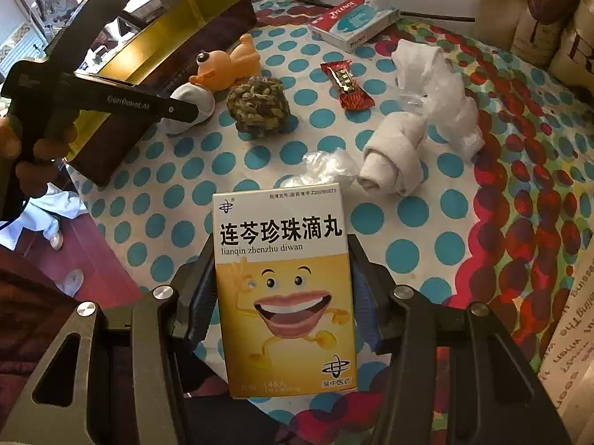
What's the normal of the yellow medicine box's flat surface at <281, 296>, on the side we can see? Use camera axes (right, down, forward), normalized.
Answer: x=0.03, y=-0.12, z=-0.99
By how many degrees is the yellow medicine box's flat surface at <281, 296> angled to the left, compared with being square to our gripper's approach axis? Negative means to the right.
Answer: 2
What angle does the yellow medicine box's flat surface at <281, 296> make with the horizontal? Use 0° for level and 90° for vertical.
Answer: 19 degrees
